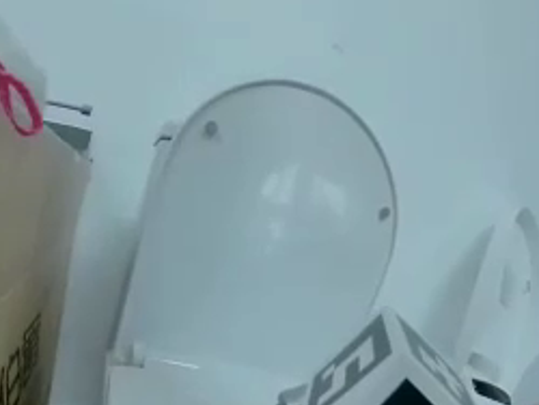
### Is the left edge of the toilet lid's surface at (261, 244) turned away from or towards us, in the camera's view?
towards

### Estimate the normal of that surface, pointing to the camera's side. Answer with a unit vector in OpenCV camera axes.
(0.43, -0.01, -0.90)

